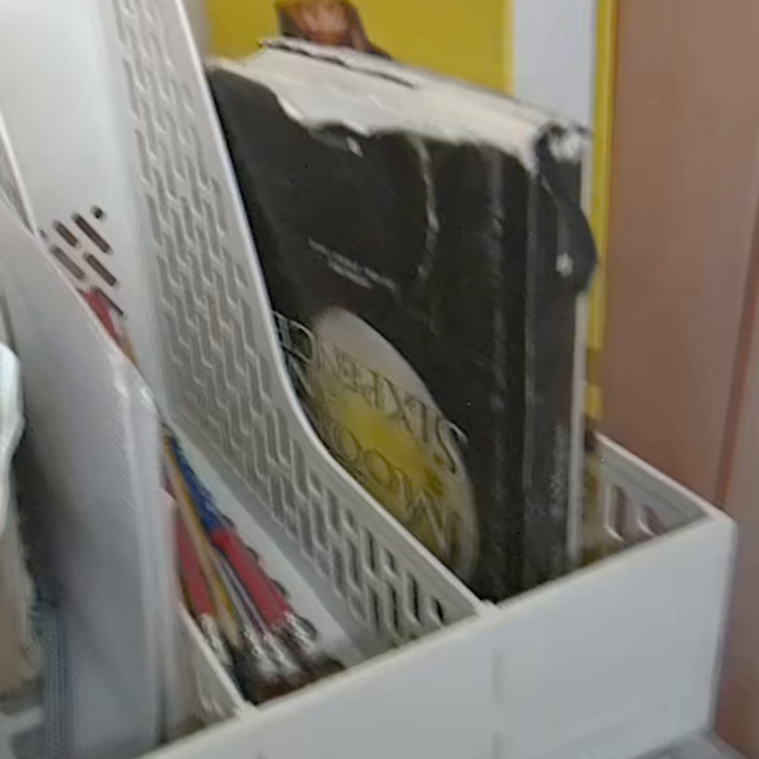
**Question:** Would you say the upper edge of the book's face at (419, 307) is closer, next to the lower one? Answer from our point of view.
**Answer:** Yes

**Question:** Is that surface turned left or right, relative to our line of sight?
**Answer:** Left

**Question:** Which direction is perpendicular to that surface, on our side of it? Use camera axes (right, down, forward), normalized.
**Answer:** (-0.72, 0.40, -0.57)

